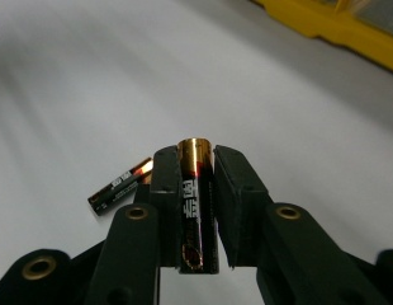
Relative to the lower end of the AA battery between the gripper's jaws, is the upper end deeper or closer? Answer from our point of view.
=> deeper
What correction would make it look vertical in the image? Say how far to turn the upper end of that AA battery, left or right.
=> 0°
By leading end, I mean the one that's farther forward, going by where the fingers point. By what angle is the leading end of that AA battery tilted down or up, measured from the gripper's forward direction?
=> 38° up
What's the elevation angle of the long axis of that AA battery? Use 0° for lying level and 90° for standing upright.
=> 2°
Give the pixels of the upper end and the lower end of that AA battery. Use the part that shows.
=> (x=197, y=138) and (x=197, y=272)
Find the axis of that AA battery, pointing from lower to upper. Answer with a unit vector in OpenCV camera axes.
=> [0.01, -0.83, 0.56]
